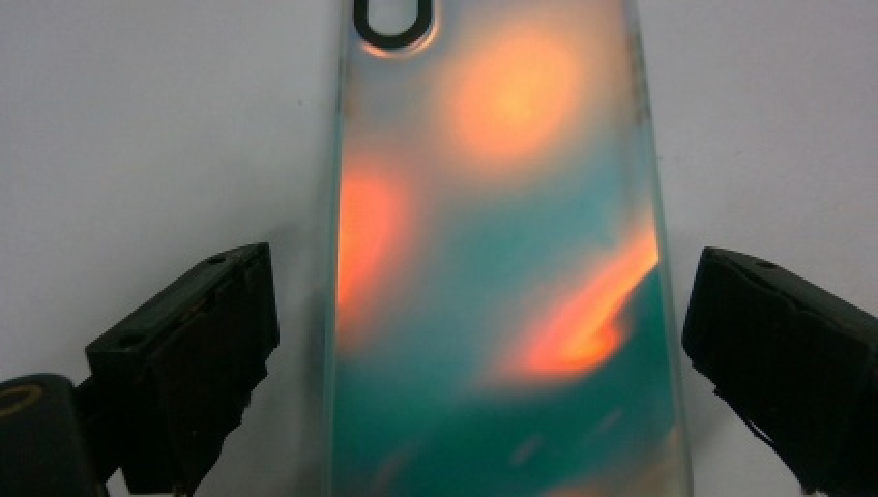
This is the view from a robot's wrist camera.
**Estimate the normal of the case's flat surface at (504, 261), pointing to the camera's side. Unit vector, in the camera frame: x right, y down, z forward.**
(-0.03, -0.21, -0.98)

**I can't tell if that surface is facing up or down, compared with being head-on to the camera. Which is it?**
Up

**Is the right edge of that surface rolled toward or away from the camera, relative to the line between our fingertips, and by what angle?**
2° toward the camera

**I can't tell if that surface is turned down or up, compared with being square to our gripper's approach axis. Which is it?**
Up

